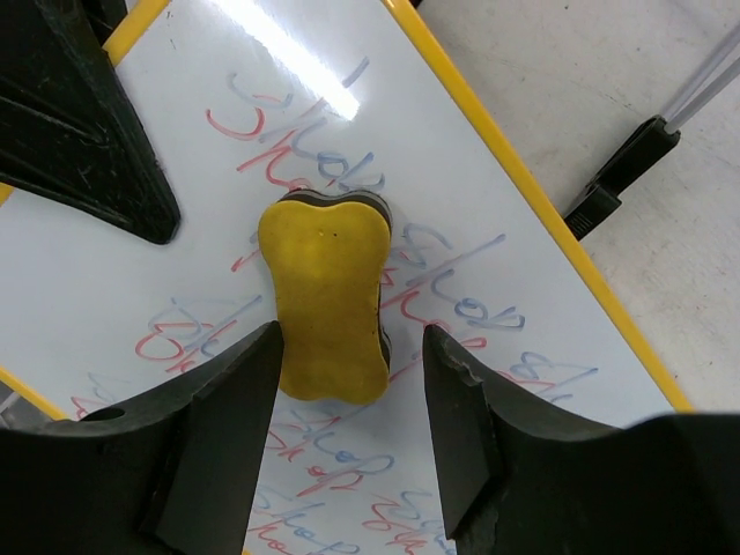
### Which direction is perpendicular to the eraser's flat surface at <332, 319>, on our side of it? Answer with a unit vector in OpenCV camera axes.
[-0.12, 0.37, -0.92]

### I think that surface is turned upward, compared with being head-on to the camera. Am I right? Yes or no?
No

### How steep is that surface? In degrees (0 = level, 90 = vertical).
22°

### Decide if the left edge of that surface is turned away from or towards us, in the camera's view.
Away from us

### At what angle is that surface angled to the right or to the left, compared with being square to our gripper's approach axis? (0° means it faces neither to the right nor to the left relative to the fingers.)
To the left by 7°

